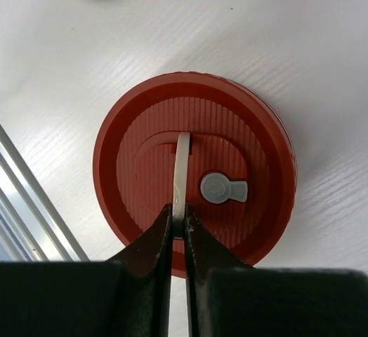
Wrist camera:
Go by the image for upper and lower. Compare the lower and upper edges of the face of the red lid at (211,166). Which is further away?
Lower
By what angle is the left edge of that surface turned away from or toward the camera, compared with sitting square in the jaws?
20° away
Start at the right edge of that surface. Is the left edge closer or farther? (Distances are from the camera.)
Farther
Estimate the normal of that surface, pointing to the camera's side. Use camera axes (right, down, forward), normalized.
(-0.34, 0.15, -0.93)
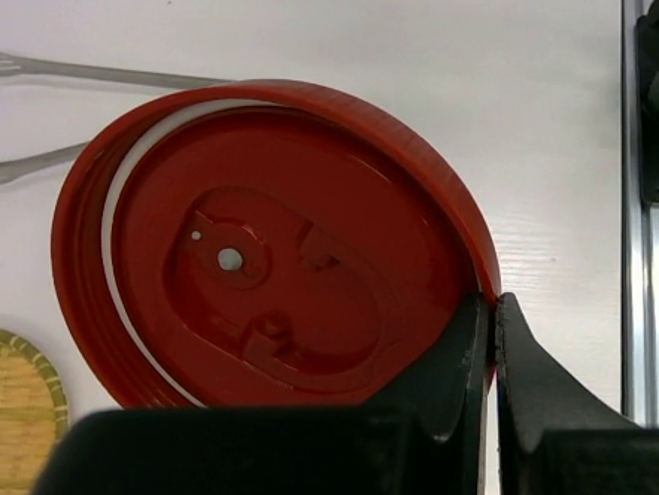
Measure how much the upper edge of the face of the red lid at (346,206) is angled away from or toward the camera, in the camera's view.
22° toward
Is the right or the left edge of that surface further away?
Left
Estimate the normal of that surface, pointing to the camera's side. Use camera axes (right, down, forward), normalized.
(-0.36, 0.41, -0.84)
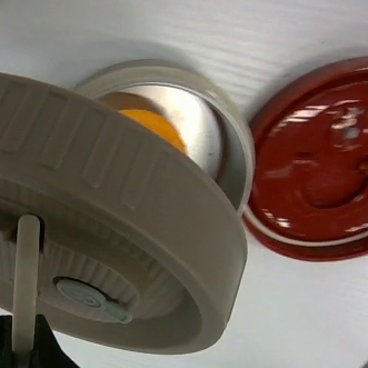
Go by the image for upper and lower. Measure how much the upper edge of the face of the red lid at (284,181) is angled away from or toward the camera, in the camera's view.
24° toward
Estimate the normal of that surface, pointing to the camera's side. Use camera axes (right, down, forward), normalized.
(0.21, 0.37, -0.90)
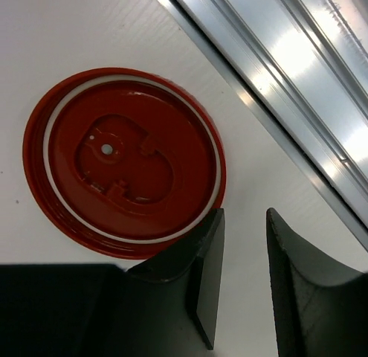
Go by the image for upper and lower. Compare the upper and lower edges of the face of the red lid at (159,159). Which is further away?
Lower
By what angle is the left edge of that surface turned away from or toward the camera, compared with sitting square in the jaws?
3° toward
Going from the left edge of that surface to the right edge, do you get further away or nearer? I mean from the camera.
Nearer
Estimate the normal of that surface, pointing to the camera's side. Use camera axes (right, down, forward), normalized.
(-0.14, 0.32, -0.93)
